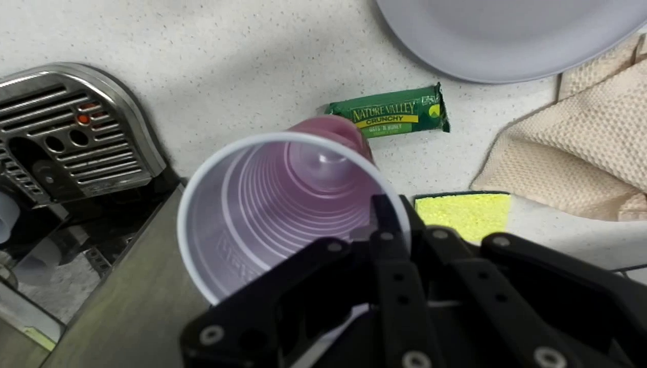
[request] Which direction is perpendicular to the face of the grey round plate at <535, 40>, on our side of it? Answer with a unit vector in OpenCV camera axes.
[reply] [-0.09, 0.53, -0.84]
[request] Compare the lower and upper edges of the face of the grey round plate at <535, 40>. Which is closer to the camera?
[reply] the upper edge
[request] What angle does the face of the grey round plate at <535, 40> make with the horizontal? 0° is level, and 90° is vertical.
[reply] 5°
